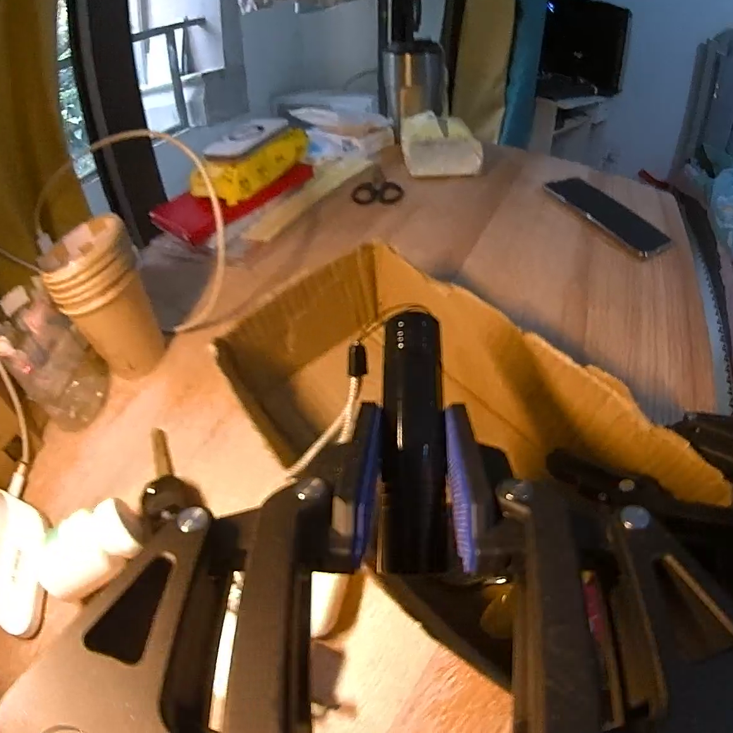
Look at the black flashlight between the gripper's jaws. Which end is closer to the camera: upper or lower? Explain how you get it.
Ends: upper x=409, y=310; lower x=418, y=574
Axis, lower to upper (right, down, forward): [0.03, -0.87, 0.49]
Result: Lower.
